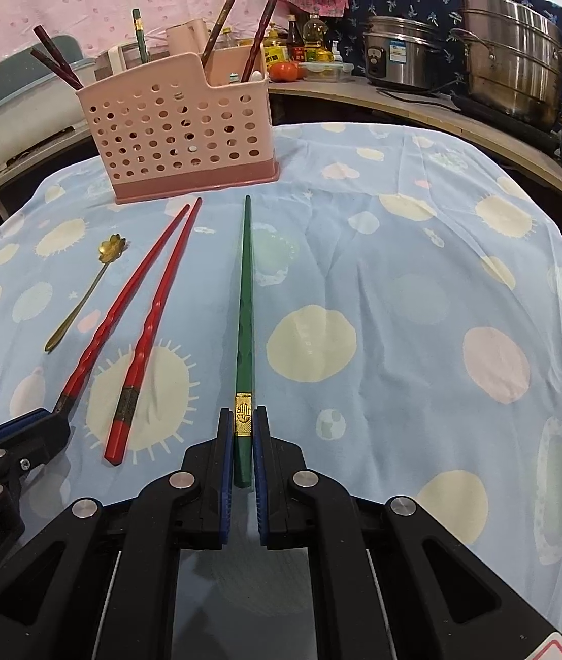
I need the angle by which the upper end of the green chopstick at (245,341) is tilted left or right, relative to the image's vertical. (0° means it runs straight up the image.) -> 1 degree right
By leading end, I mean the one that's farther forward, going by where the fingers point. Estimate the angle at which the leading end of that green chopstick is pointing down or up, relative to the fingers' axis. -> 34 degrees up
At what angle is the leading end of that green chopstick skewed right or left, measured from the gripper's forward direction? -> 1 degree right
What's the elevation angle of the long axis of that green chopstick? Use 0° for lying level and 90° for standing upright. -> 4 degrees
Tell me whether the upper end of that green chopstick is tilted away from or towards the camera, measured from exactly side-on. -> away from the camera
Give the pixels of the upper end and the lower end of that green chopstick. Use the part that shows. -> (248,195) and (242,488)
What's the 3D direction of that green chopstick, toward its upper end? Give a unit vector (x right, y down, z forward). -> x=-0.06, y=-0.73, z=0.68
